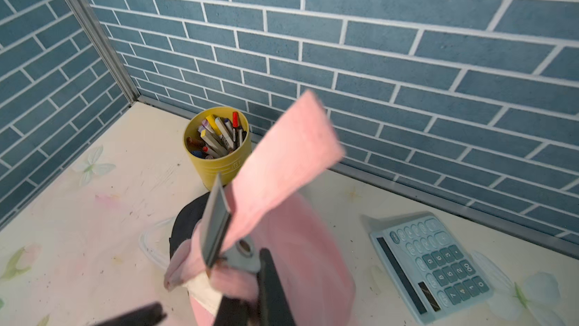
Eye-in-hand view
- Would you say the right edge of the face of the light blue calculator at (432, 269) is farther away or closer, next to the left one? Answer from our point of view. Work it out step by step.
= Normal (right, down, forward): [0.14, -0.56, -0.82]
Result: Farther away.
